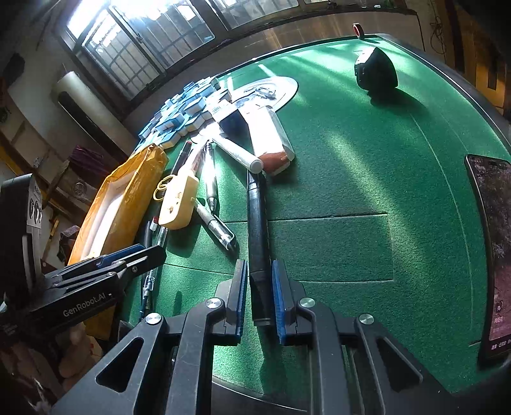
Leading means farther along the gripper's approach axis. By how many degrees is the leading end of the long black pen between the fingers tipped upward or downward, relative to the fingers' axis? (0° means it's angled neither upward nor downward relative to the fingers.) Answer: Up by 37°.
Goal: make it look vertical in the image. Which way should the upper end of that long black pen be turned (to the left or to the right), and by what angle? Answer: Turn it right by 4°.
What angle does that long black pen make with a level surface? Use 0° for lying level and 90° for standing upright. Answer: 3°.
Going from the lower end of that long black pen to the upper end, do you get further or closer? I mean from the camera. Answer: Further.
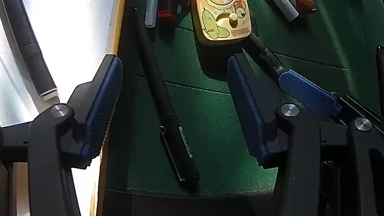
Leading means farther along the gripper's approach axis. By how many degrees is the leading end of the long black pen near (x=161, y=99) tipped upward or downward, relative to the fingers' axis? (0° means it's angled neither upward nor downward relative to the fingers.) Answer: Up by 47°.
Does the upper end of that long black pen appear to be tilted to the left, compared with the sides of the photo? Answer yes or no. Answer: Yes.
